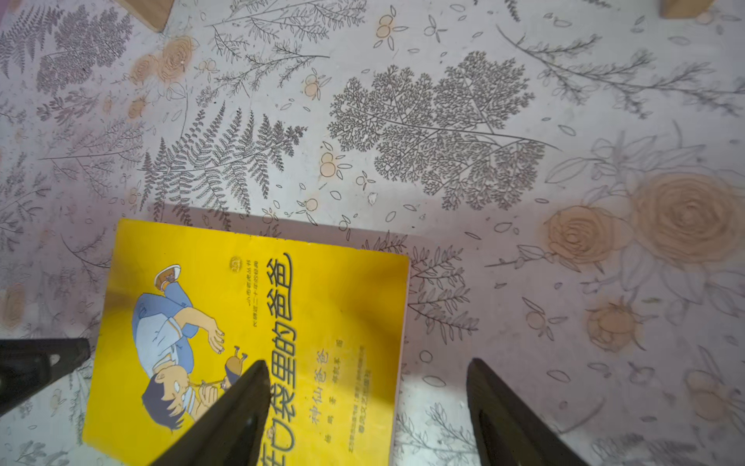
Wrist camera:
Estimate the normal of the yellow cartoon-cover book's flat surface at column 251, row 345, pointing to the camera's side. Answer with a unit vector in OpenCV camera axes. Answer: x=-0.26, y=-0.11, z=-0.96
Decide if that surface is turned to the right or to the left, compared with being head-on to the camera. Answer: to the left
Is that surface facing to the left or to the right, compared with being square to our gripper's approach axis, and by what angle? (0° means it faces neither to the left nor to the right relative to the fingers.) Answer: 20° to the left
